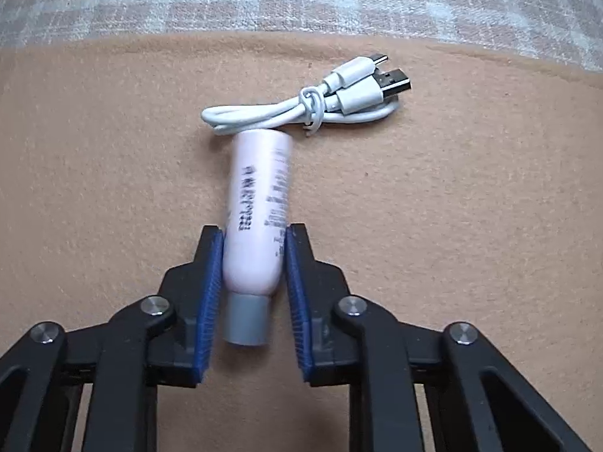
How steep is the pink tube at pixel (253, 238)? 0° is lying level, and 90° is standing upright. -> 2 degrees
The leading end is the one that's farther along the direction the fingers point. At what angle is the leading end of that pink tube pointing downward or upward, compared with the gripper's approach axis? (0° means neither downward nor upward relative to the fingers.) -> 56 degrees upward
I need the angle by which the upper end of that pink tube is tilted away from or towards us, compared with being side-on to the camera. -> 4 degrees away from us
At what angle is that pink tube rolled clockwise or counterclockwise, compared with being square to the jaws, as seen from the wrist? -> 5 degrees clockwise
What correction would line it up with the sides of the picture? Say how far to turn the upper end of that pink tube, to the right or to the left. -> turn it 4 degrees to the left
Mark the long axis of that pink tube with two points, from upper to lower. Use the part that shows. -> (261, 128) and (245, 346)
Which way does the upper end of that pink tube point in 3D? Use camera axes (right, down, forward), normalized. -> [0.04, -0.99, 0.11]
